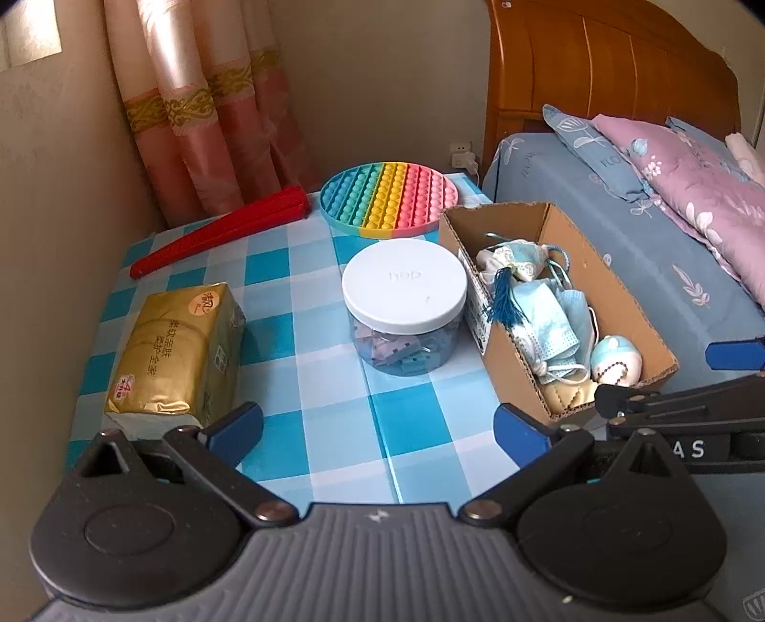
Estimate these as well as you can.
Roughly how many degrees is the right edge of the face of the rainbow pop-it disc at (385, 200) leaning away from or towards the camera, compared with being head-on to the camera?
Towards by 4 degrees.
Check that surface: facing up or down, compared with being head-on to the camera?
Up.
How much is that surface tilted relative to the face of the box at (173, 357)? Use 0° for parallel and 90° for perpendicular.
1 degree.
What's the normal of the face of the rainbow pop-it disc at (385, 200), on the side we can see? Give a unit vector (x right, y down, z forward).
[-0.04, -0.66, -0.75]
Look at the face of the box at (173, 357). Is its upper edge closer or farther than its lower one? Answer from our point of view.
Farther.
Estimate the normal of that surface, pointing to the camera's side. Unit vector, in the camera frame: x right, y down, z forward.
[-0.02, -0.66, -0.75]
